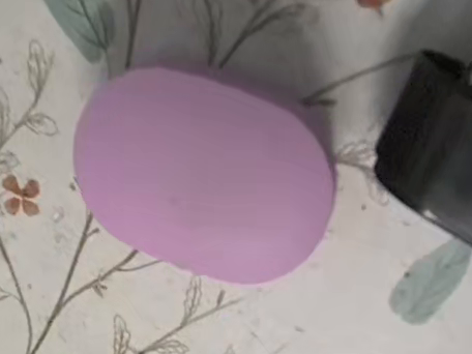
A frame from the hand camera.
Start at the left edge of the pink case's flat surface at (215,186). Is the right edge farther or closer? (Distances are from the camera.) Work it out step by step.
Normal (right, down, forward): [-0.16, 0.27, -0.95]
Result: Closer

